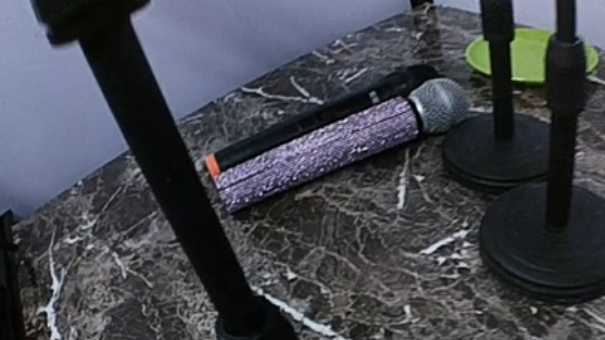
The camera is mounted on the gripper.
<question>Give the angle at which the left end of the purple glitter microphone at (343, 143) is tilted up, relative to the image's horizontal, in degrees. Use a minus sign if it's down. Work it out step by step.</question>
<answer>Ends: left (222, 198); right (467, 94)
Result: -23</answer>
